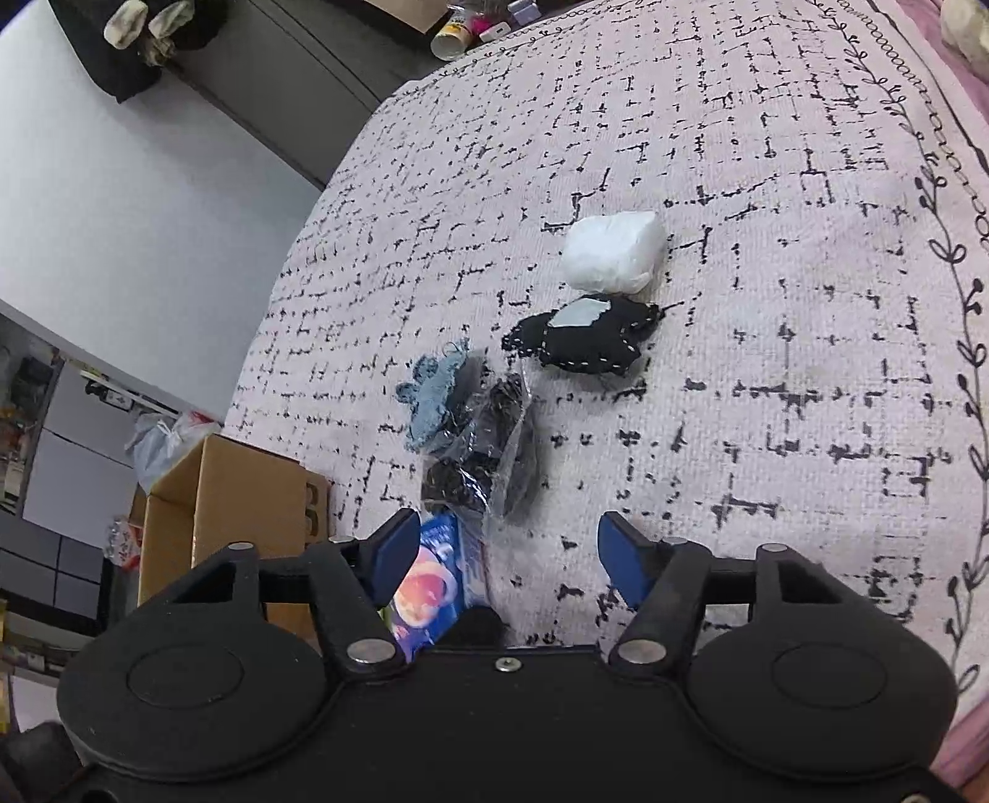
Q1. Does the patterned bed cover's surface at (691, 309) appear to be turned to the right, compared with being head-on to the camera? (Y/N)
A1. N

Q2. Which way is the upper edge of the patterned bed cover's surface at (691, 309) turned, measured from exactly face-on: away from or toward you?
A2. away from me

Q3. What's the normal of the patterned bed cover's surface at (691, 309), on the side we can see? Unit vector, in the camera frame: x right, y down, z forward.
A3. (-0.59, -0.37, -0.72)

